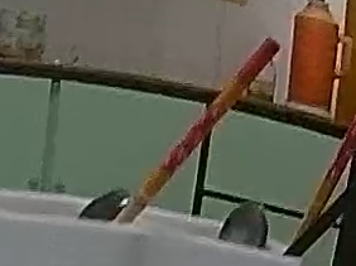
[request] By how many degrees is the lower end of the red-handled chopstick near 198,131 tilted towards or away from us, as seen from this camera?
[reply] away from us by 5°
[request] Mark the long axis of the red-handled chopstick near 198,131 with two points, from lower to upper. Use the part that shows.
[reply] 120,224 and 276,41
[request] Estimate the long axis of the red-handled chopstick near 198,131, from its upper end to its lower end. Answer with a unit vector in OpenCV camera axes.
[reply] (-0.63, 0.77, 0.10)
